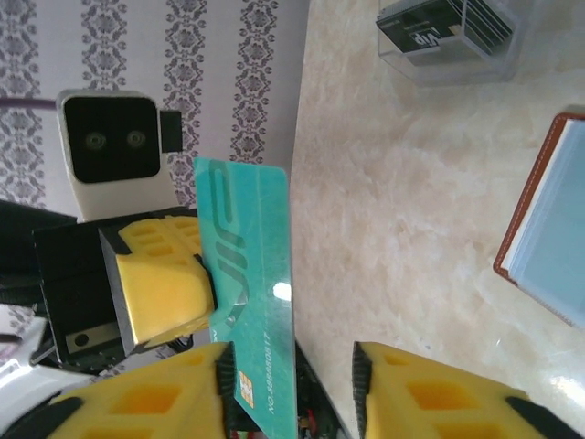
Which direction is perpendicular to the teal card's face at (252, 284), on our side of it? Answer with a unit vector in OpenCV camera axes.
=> (-0.79, 0.19, -0.58)
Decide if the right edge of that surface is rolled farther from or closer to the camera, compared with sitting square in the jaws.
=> closer
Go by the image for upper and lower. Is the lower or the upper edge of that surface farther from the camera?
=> lower
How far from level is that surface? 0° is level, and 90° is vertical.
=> 22°
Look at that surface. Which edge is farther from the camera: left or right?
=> left
